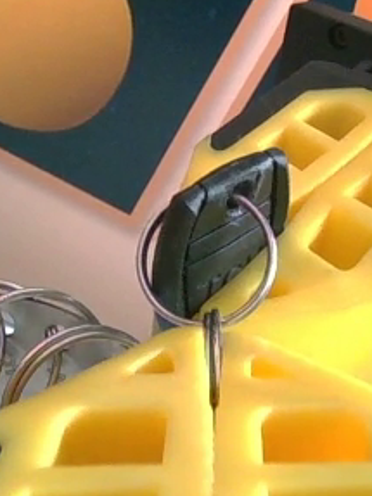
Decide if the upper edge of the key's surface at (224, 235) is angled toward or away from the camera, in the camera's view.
Toward.

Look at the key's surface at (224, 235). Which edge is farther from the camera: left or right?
Right.

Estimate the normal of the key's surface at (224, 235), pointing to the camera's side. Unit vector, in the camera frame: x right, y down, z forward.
x=0.68, y=0.45, z=-0.58

